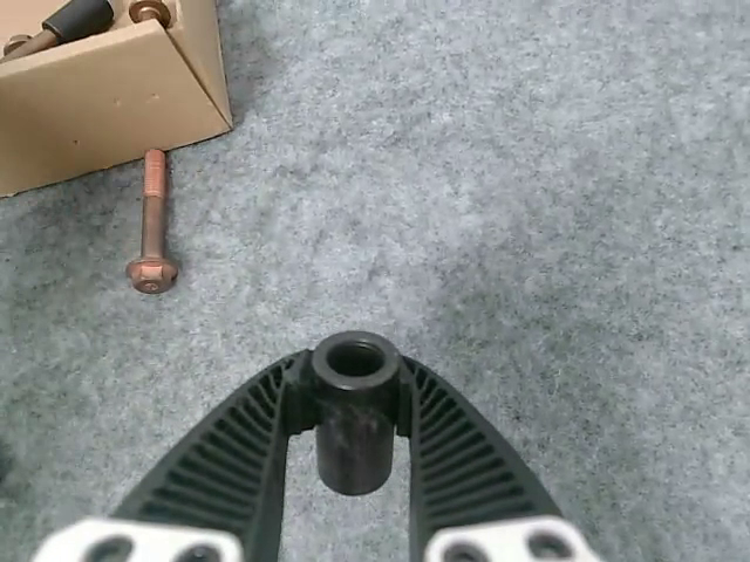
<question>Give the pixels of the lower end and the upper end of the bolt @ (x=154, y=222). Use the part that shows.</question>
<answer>(x=151, y=293) and (x=156, y=150)</answer>
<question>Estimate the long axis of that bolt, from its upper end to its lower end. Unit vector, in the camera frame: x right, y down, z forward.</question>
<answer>[0.17, 0.86, -0.48]</answer>
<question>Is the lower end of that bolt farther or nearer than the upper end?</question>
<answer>nearer</answer>
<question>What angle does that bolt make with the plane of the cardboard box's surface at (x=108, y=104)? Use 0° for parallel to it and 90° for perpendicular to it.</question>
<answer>82 degrees</answer>
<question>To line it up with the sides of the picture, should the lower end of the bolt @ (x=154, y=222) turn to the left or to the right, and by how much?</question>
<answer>turn it 2 degrees to the right</answer>
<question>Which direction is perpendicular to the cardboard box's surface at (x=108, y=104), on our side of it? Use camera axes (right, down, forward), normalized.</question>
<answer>[0.21, 0.91, -0.37]</answer>
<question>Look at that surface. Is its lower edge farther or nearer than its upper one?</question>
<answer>farther</answer>
